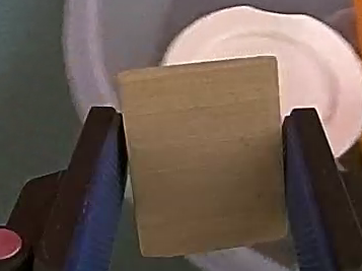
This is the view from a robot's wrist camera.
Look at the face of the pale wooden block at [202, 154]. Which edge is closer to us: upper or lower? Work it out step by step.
Normal (right, down, forward): x=0.03, y=0.32, z=-0.95
Result: the upper edge

